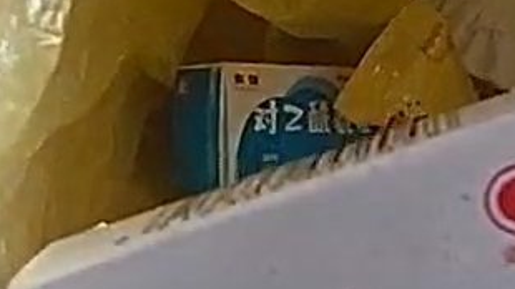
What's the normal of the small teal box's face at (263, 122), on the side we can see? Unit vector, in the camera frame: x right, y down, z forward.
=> [0.33, -0.05, -0.94]
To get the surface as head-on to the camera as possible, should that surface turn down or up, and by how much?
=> Turn it down by 4 deg
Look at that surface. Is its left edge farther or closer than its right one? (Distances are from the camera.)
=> Closer
